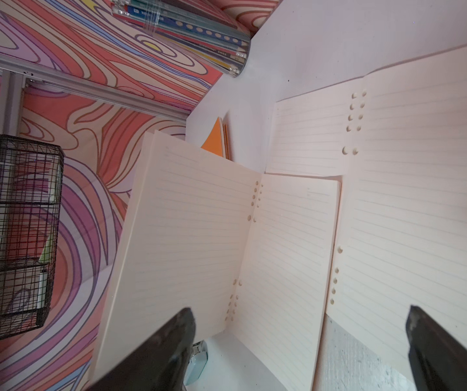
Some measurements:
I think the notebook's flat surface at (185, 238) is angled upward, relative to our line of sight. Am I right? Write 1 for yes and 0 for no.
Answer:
0
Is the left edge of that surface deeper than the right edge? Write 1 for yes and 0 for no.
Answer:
0
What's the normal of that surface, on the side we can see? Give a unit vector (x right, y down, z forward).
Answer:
(0.61, 0.20, -0.77)
